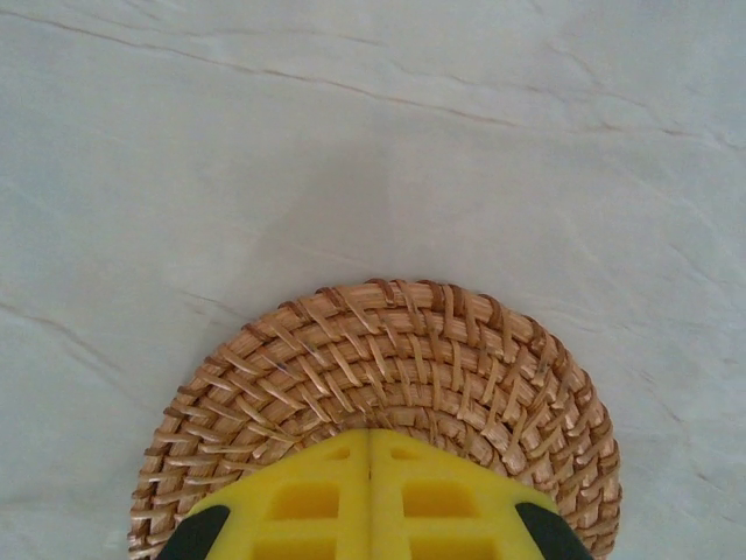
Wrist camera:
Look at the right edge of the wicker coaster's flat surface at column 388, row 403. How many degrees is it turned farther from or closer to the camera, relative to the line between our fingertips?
farther from the camera by 6 deg
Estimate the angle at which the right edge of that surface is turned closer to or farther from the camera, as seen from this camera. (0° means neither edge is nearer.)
farther from the camera by 10 deg
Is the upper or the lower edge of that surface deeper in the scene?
the lower edge
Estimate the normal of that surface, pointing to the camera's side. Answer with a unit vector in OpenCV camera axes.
x=0.12, y=0.19, z=-0.97
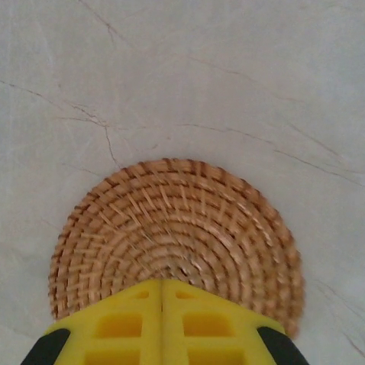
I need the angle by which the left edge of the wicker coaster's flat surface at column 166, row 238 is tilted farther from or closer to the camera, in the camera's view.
farther from the camera by 4 deg
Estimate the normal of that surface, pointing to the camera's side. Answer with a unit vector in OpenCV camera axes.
x=-0.01, y=0.02, z=-1.00
